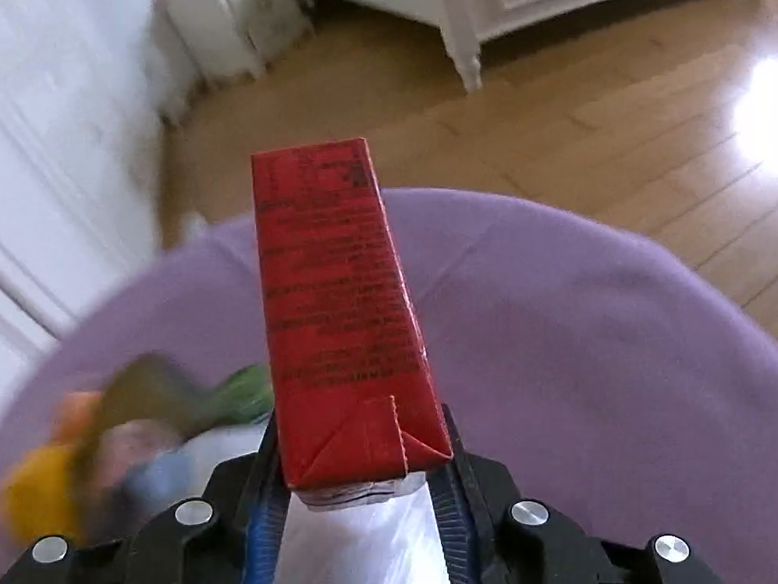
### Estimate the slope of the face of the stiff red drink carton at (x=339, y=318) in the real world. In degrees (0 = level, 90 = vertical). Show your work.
Normal (right, down, forward): [0.04, -0.47, -0.88]
Up: [-0.32, -0.59, -0.74]
Result: 24 deg

